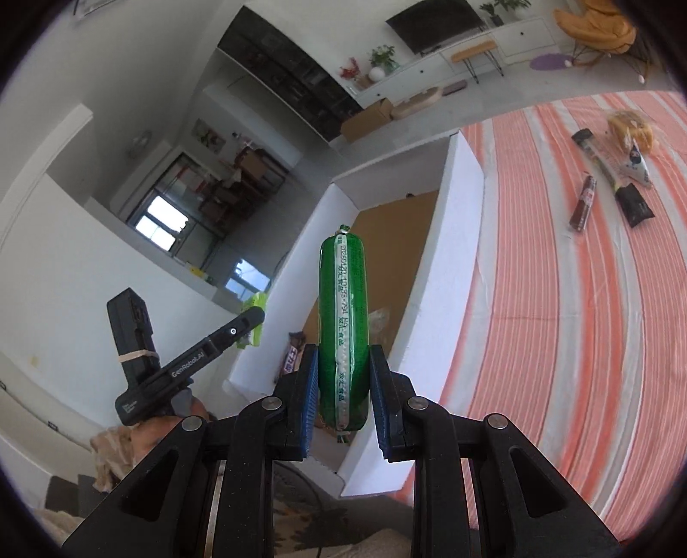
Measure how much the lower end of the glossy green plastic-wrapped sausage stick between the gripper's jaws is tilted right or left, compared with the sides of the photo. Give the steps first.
Ends: lower (343,432); upper (343,225)
Result: 0°.
